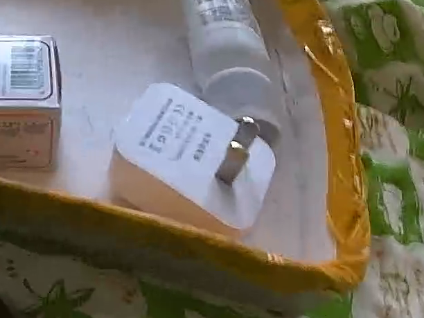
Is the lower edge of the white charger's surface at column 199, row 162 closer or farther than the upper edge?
Closer.
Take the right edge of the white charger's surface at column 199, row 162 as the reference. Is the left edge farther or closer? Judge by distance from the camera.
Closer.
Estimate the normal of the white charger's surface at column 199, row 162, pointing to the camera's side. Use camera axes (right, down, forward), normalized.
x=0.34, y=-0.57, z=-0.75
